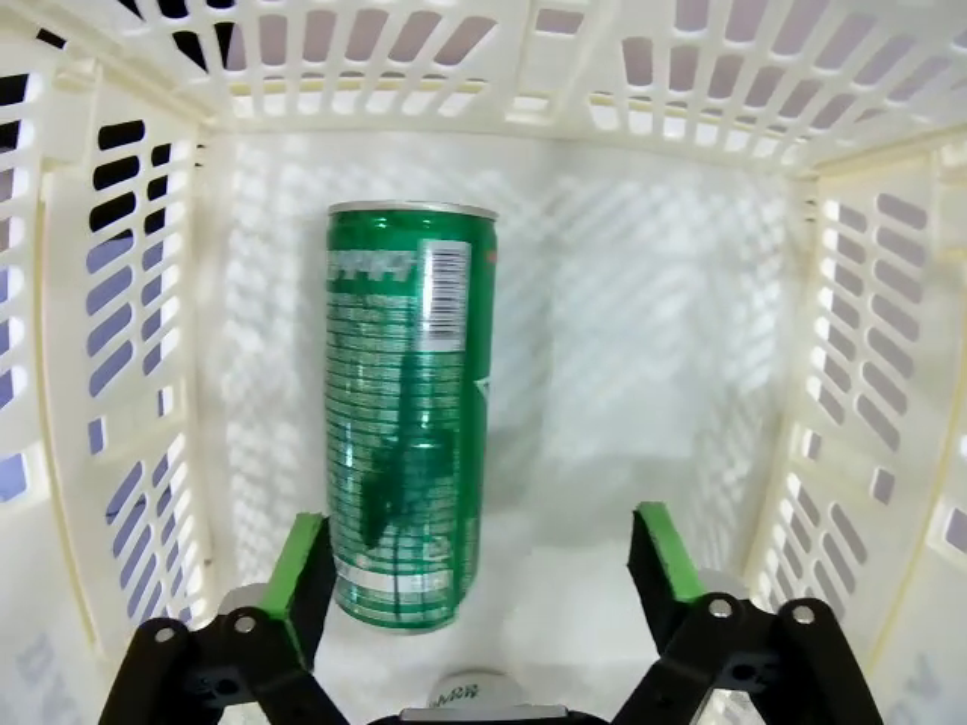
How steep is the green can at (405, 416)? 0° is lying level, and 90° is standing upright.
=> 2 degrees
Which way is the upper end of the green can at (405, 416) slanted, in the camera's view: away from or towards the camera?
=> towards the camera
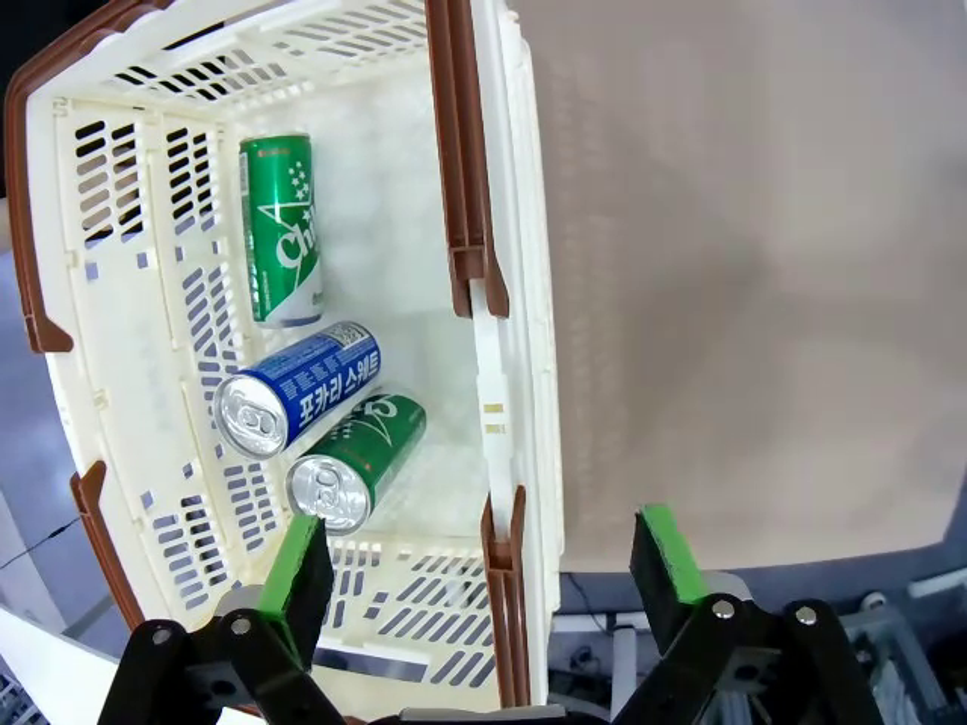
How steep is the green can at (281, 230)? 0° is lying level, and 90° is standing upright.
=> 1 degree
